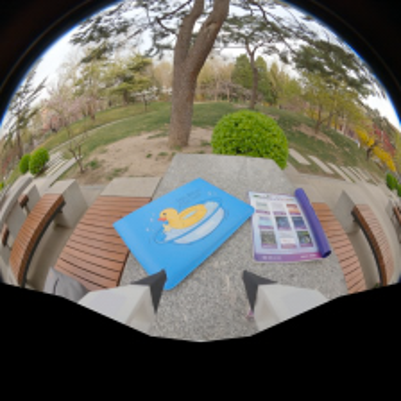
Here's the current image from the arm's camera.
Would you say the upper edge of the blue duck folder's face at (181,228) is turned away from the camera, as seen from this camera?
yes
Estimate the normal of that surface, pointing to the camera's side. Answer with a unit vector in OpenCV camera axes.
[0.04, -0.76, -0.65]
